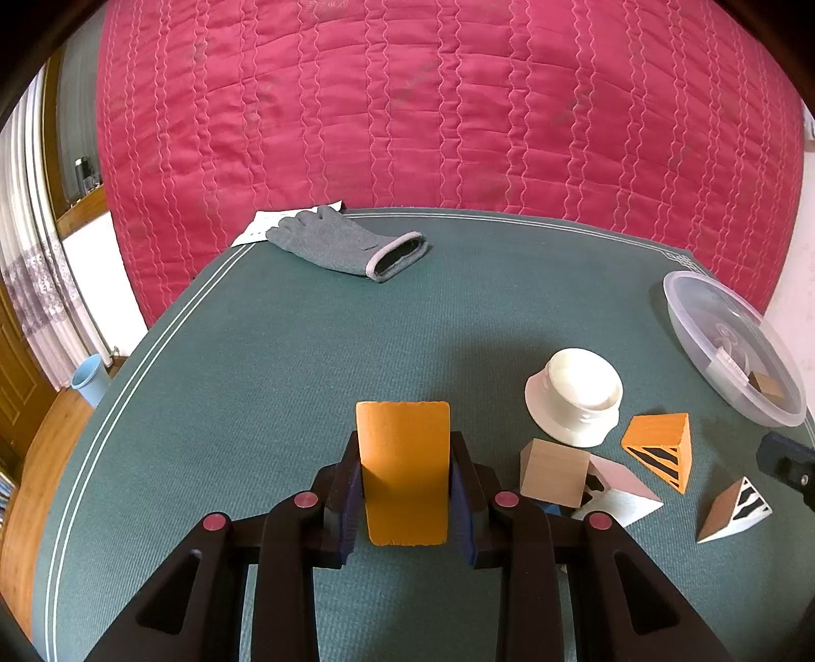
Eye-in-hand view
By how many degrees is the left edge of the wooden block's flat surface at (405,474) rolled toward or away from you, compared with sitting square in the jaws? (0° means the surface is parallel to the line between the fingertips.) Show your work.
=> Normal (right, down, forward): [-0.02, 0.08, -1.00]
Line between the fingertips: [1.00, 0.01, 0.01]
Result: 2° away from me.
